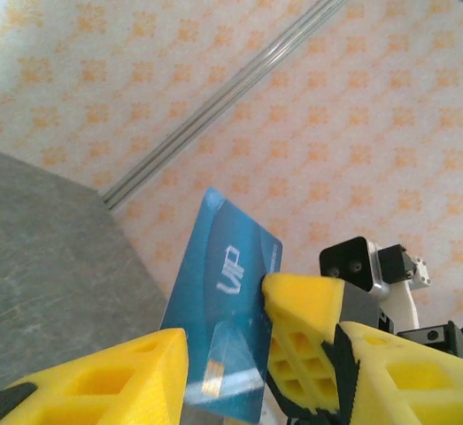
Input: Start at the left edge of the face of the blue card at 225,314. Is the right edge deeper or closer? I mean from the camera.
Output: Deeper
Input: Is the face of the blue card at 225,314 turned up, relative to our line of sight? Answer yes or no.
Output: Yes
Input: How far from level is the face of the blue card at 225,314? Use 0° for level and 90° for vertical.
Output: 35°
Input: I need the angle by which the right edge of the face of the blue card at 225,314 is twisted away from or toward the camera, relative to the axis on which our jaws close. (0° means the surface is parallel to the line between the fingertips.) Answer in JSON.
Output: {"direction": "away", "degrees": 49}
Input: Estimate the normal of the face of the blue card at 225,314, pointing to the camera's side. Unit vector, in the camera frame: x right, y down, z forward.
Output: x=0.69, y=-0.35, z=-0.63
